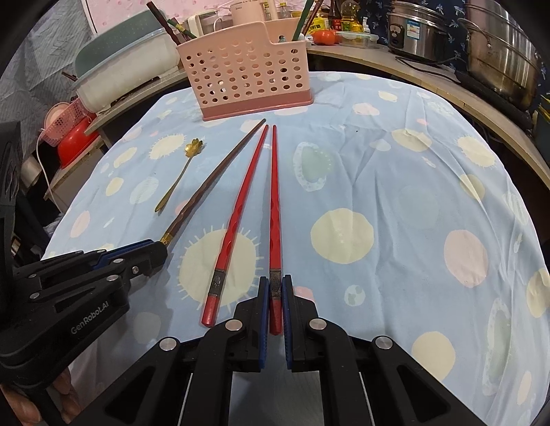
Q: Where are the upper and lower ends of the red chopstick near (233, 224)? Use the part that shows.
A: (267, 124) and (206, 326)
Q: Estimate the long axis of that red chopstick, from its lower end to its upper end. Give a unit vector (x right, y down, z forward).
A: x=0.14, y=-0.77, z=0.62
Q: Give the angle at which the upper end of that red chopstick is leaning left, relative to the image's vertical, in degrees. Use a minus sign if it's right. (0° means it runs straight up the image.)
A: -17
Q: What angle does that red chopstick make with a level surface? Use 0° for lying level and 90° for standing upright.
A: 1 degree
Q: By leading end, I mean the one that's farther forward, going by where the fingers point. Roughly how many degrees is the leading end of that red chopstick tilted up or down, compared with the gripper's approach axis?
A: up by 41 degrees
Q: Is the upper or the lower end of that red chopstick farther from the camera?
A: upper
